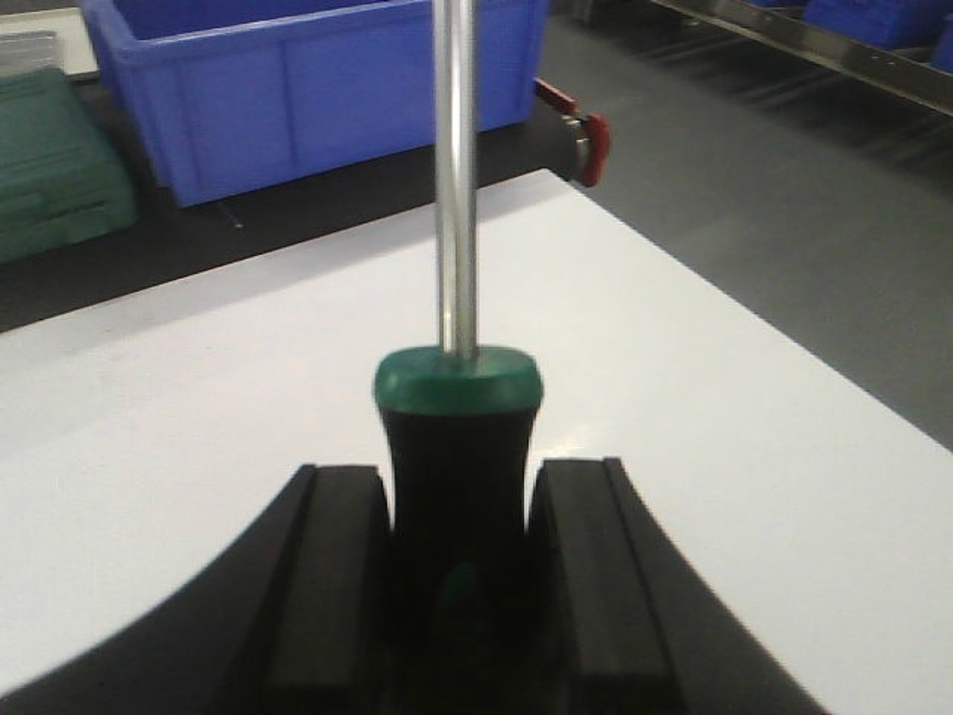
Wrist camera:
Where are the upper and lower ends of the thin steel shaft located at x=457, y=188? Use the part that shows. x=454, y=0 and x=460, y=358
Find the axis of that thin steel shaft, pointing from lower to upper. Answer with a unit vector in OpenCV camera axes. x=-0.01, y=-0.98, z=-0.19
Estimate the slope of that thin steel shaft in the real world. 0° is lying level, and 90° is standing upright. 57 degrees
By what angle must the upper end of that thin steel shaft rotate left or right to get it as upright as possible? turn it 3 degrees right
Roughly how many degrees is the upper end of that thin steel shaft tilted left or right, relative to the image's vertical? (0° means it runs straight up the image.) 1 degree left
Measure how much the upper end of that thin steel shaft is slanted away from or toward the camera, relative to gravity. 33 degrees away
